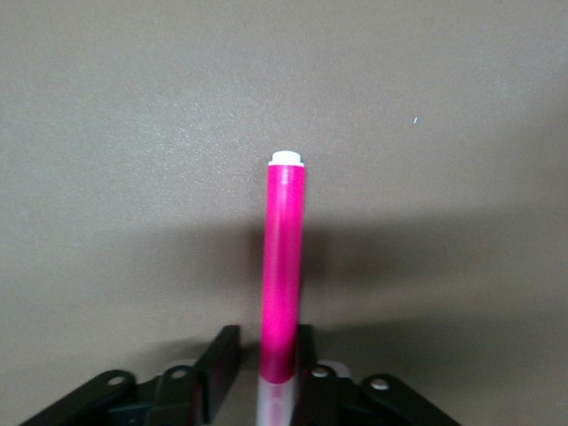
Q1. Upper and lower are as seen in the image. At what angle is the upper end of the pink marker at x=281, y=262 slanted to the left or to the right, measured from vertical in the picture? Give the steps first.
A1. Ends: upper x=284, y=151; lower x=278, y=383
Result: 1° right

